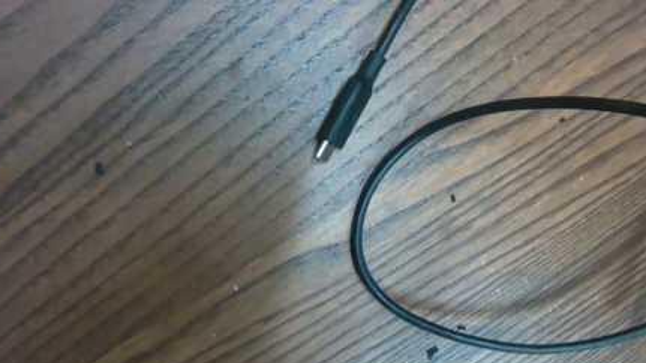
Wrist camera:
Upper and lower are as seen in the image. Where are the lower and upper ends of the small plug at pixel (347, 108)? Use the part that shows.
(318, 159) and (378, 54)
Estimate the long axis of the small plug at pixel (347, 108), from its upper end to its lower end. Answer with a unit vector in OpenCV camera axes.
x=-0.50, y=0.87, z=-0.02
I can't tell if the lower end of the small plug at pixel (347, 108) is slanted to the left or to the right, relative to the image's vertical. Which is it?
to the left
